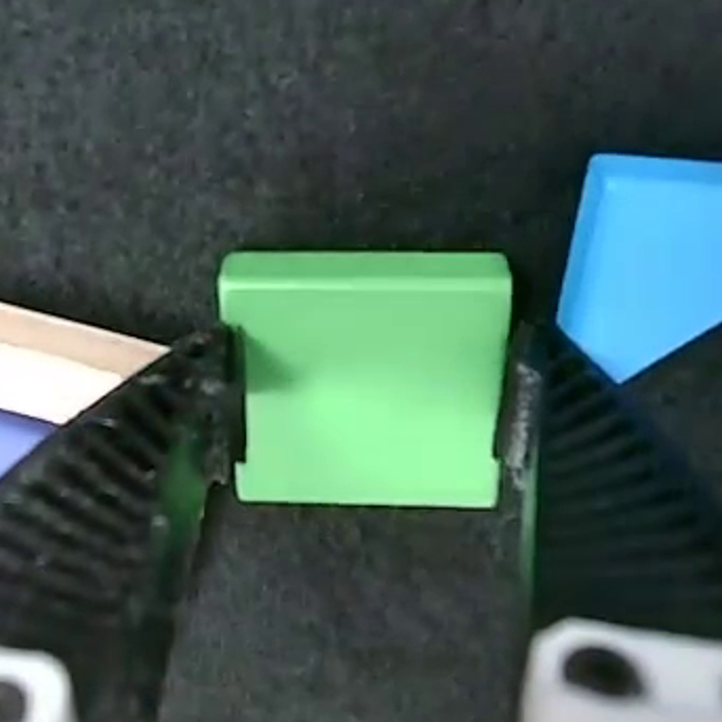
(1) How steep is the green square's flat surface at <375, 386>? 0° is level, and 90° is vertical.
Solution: 3°
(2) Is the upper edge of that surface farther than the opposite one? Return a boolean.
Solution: false
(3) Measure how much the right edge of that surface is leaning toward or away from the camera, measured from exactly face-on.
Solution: 1° away
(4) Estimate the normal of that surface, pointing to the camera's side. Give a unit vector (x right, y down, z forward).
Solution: x=0.00, y=0.60, z=-0.80
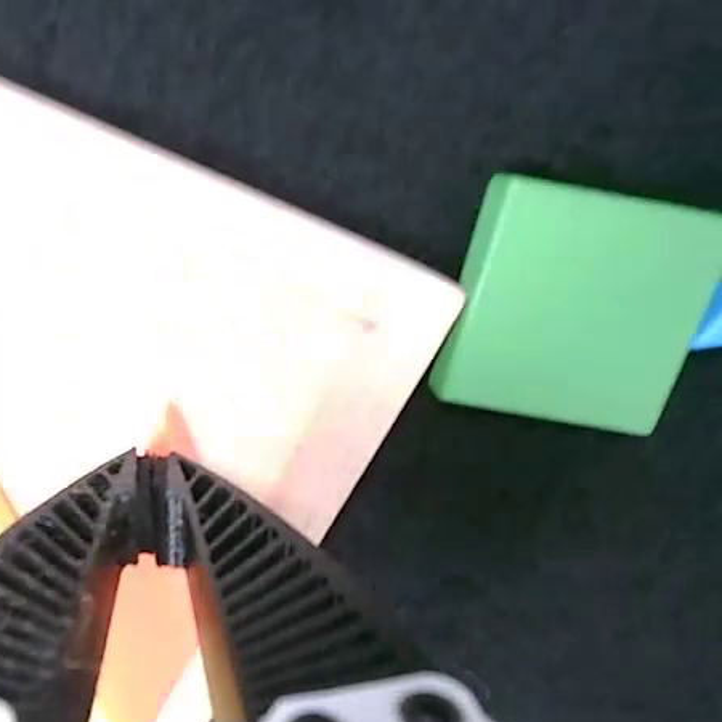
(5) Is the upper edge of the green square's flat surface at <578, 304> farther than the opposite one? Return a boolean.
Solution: false
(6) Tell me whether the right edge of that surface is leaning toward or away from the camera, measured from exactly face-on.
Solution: away
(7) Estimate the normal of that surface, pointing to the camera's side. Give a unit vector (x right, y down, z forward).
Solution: x=0.18, y=0.35, z=-0.92
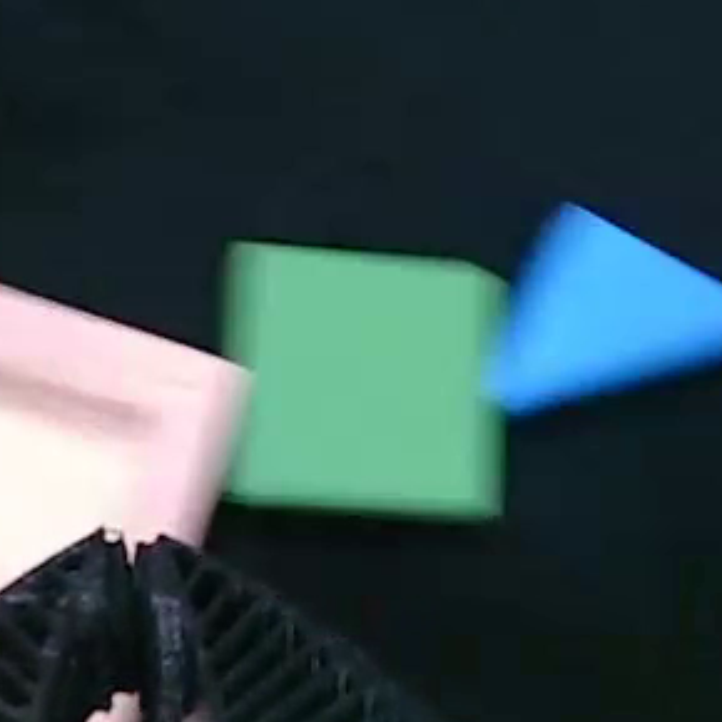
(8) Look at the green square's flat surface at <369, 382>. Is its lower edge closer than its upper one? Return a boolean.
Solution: true
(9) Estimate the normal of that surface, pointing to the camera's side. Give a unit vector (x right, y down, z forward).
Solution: x=0.25, y=-0.26, z=-0.93
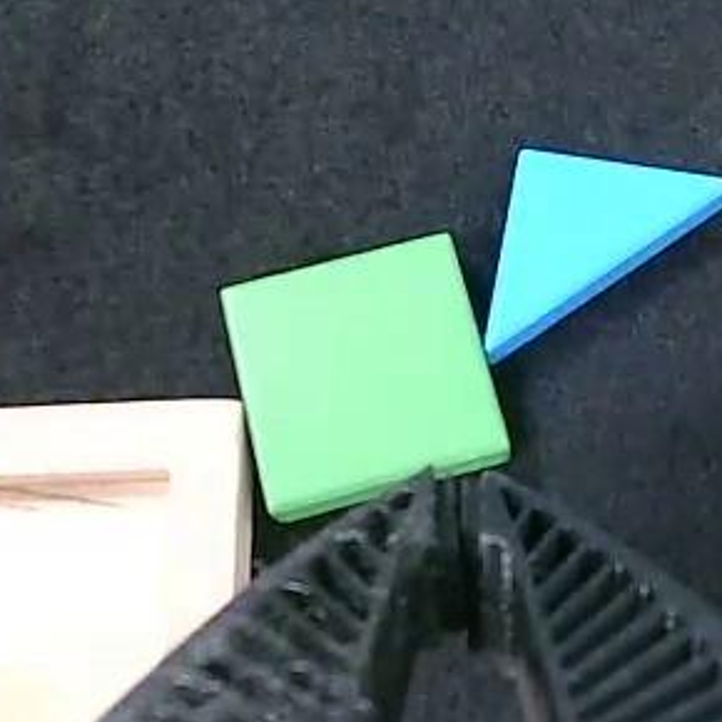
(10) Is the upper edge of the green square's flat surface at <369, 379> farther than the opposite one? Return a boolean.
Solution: true
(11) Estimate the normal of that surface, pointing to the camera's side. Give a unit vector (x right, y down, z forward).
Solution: x=-0.16, y=-0.29, z=-0.95
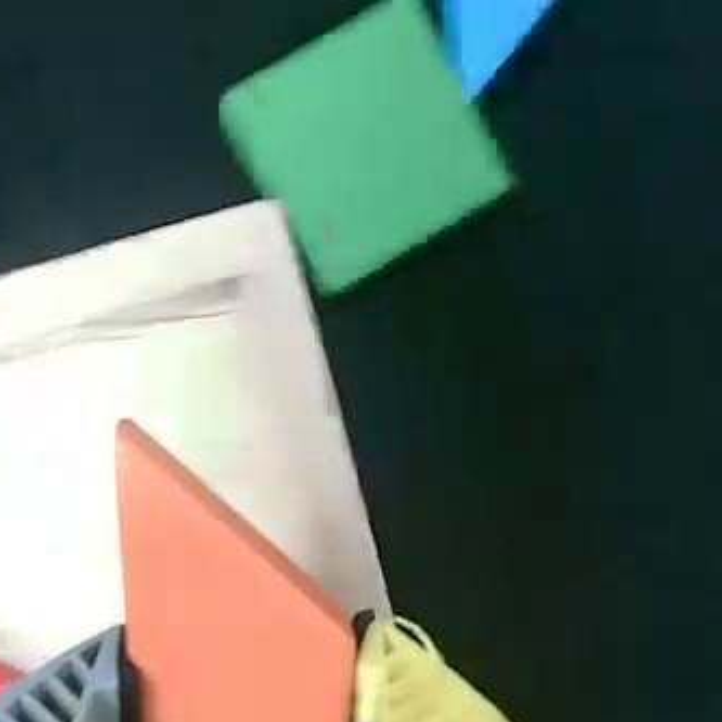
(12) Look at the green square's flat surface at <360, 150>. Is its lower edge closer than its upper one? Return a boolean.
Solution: true
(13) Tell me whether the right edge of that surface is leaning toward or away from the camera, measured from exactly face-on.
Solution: away
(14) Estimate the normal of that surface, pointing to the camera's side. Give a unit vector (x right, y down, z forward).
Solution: x=0.28, y=-0.07, z=-0.96
